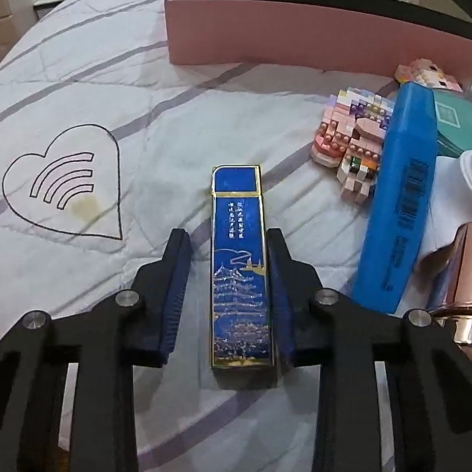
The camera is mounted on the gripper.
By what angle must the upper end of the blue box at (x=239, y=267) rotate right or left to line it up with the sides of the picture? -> Turn it right by 1°
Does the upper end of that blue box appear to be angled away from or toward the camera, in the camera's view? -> Away
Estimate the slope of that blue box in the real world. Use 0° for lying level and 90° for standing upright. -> 1°
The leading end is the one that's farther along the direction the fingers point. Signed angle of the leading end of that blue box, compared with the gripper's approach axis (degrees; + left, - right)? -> 0
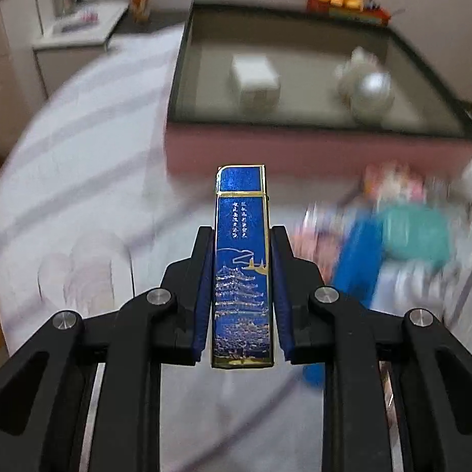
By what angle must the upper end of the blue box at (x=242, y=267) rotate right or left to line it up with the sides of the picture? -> 0°
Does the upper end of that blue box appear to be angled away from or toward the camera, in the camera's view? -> Away
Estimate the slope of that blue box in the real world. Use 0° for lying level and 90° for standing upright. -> 2°
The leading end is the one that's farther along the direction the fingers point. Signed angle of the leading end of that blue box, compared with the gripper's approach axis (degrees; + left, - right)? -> 0
